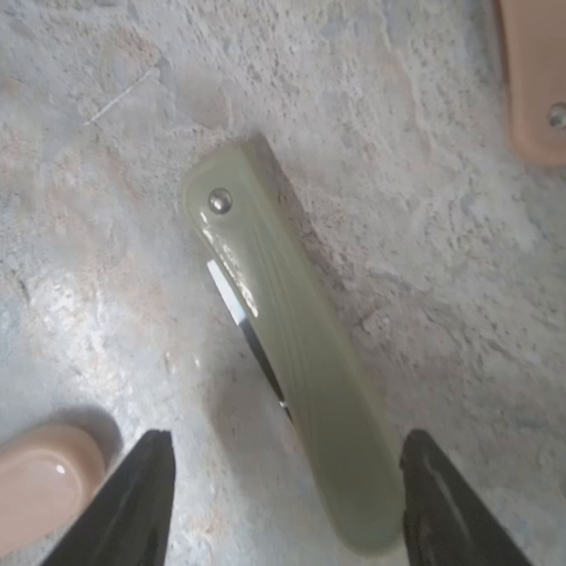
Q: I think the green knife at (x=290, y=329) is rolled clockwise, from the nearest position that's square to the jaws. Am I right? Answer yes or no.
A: no
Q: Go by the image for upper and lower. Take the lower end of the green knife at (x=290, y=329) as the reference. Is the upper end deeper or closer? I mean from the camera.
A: closer
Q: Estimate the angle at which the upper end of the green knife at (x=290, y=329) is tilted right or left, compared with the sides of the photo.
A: left by 26 deg
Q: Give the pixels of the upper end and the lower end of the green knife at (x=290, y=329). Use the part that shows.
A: (x=204, y=157) and (x=397, y=543)
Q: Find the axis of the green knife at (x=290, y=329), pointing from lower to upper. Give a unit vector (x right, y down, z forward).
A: (-0.48, -0.87, -0.10)
